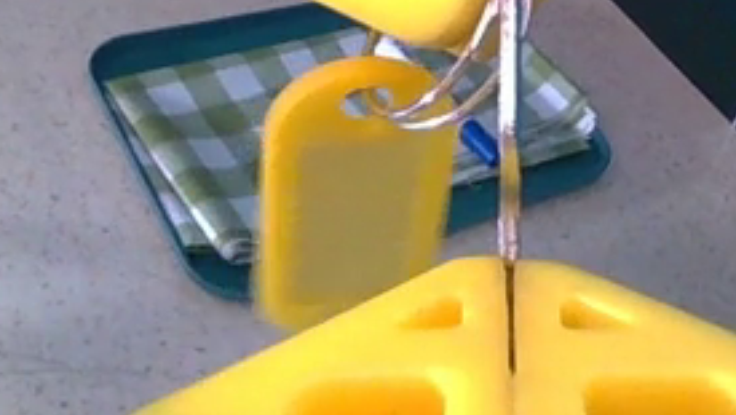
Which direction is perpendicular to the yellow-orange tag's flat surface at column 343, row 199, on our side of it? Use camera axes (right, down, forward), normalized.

x=0.26, y=0.69, z=-0.67

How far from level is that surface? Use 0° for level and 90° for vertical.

87°

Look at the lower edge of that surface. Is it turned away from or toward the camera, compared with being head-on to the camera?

Away

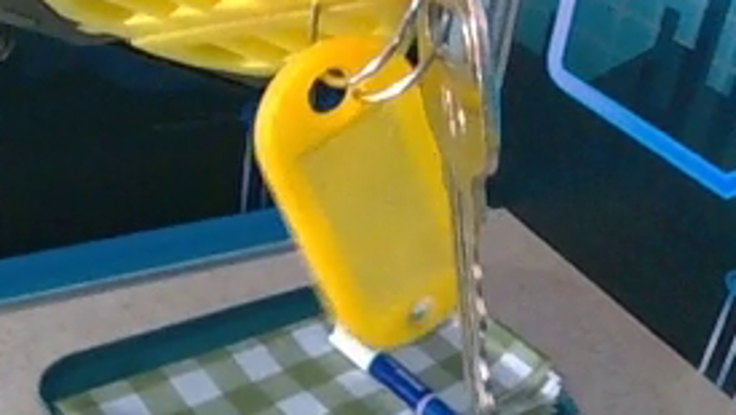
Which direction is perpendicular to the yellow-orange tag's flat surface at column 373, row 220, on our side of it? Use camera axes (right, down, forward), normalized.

x=0.45, y=0.46, z=-0.77

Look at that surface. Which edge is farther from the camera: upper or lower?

The lower edge

